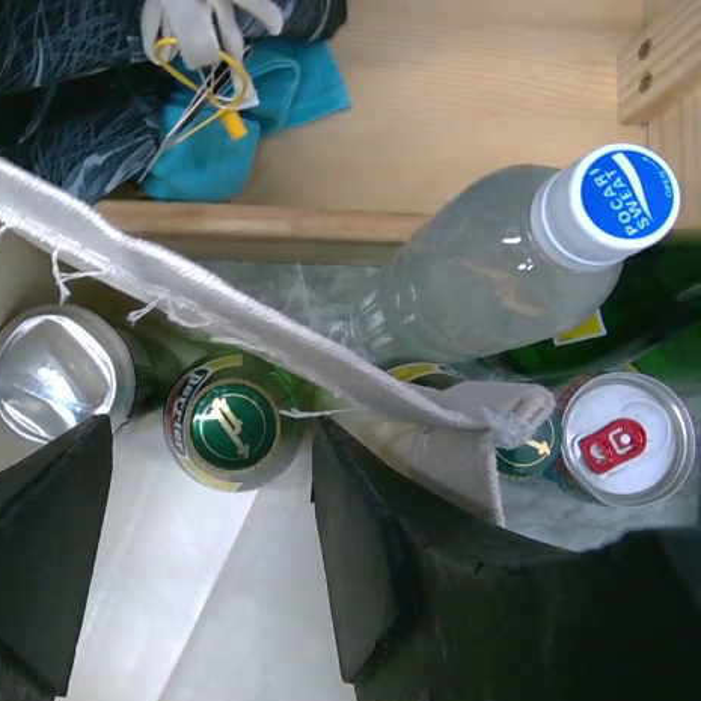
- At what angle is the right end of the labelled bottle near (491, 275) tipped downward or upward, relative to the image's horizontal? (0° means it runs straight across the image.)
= up by 28°
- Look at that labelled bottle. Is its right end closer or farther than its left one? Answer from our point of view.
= closer
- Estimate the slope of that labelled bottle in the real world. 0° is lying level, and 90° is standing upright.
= 78°
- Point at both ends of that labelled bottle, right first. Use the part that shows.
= (674, 175) and (344, 354)
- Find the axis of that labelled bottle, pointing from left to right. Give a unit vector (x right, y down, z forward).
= [0.37, -0.21, -0.90]
